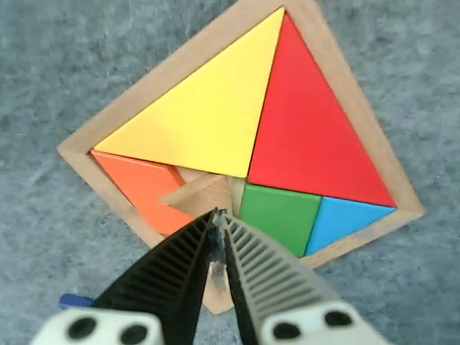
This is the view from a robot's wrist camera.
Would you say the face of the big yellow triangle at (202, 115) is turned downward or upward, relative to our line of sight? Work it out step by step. Normal (right, down, forward): (-0.05, 0.42, -0.91)
Result: downward
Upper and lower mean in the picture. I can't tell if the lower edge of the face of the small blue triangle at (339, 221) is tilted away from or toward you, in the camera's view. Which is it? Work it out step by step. Normal (right, down, forward): (-0.03, 0.43, -0.90)
Result: away from me
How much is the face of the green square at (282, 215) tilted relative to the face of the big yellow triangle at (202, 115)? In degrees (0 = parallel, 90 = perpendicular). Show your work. Normal (right, down, forward): (-0.02, 0.43, -0.90)
Other normal: (-0.05, 0.42, -0.91)
Result: 1 deg
